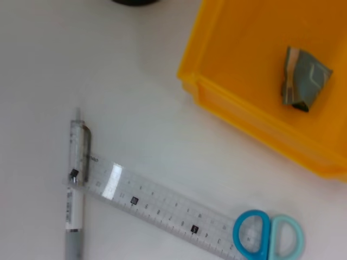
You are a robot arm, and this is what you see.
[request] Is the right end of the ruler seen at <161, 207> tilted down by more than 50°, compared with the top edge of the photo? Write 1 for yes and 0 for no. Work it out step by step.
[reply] Ends: right <248, 251>; left <76, 165>
Result: 0
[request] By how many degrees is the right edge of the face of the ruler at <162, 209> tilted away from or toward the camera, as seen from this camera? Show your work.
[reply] Normal (right, down, forward): x=-0.01, y=-0.28, z=-0.96
Result: 2° toward.
